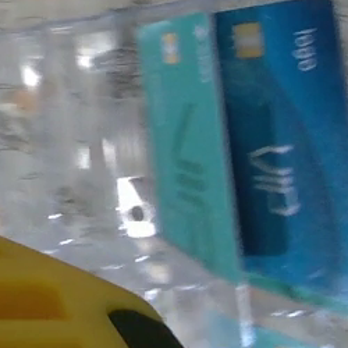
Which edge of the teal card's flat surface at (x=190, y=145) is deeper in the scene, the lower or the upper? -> The lower edge
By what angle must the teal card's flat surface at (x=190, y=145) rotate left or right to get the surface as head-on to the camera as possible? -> Turn it right by 62°
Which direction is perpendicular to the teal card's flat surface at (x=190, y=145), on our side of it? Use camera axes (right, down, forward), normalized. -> x=-0.89, y=0.12, z=-0.43
